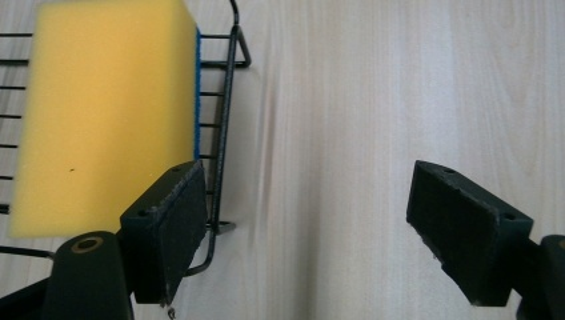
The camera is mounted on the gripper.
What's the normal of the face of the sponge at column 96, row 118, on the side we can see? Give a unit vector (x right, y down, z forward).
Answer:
(-0.07, -0.16, -0.99)
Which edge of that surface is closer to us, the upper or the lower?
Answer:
lower
